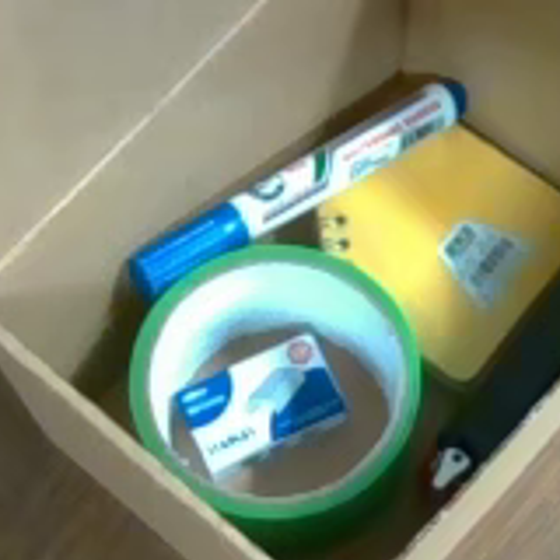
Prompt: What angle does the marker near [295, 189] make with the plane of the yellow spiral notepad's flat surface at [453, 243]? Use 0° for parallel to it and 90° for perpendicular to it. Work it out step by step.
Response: Ends: left [132, 280]; right [466, 94]
Axis, right to left (right, down, forward): [-0.77, 0.44, -0.45]
Other normal: [0.00, -0.46, -0.89]
Result: 12°

